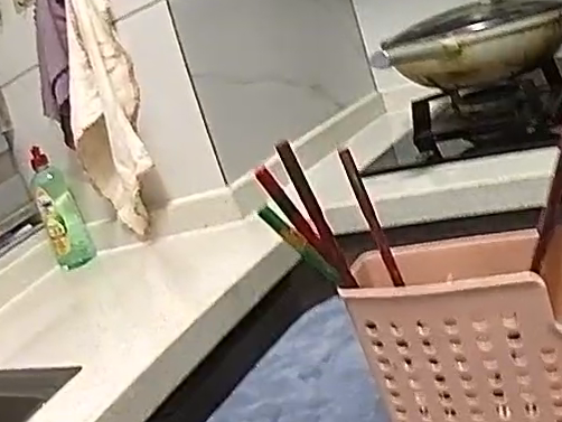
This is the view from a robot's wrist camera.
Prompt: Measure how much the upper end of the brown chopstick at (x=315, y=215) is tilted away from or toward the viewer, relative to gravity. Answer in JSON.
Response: {"direction": "away", "degrees": 2}

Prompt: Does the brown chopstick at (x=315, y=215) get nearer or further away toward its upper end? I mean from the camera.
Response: nearer

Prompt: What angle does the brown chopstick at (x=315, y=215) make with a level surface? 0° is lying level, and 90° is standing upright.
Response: 84 deg

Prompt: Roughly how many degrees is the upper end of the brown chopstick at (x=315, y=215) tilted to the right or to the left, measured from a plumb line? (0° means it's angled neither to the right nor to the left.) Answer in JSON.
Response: {"direction": "left", "degrees": 6}

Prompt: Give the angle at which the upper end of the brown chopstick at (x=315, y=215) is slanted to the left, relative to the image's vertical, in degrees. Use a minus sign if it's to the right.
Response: 25

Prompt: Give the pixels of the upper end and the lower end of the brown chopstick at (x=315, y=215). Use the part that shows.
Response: (x=281, y=141) and (x=350, y=289)

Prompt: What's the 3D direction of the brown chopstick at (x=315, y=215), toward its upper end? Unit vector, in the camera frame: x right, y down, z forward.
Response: x=-0.43, y=-0.88, z=-0.22

